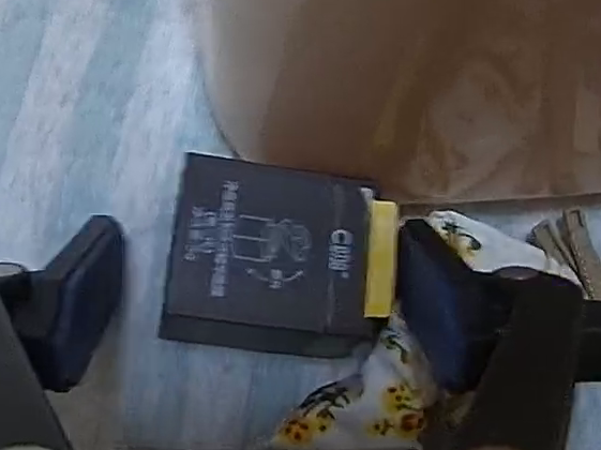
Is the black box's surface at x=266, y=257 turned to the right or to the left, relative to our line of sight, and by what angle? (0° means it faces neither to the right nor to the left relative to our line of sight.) 12° to the right
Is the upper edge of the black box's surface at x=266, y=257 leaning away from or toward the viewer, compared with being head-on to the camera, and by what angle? 17° away from the viewer
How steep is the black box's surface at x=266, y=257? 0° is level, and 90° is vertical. 2°
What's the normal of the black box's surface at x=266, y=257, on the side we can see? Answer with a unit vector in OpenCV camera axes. [0.24, -0.32, -0.92]
